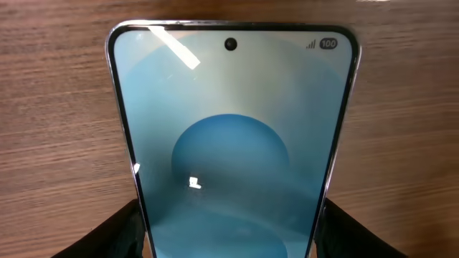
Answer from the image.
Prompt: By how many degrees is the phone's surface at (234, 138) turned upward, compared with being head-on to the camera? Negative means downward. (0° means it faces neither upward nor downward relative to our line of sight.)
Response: -27

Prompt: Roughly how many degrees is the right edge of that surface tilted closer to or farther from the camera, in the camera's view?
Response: farther from the camera by 2 degrees

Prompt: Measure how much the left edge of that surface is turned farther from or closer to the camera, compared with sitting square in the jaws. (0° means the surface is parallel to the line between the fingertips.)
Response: closer to the camera by 1 degree

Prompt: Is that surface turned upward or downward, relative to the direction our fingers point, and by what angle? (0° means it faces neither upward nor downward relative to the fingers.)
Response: upward by 2 degrees

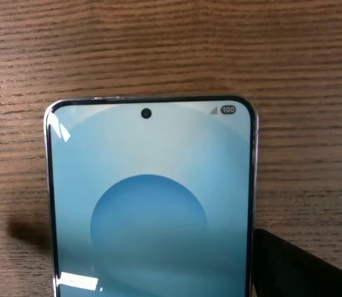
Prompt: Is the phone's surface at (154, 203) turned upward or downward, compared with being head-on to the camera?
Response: downward

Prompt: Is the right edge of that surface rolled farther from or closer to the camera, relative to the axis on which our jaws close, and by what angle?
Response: closer to the camera by 5 degrees

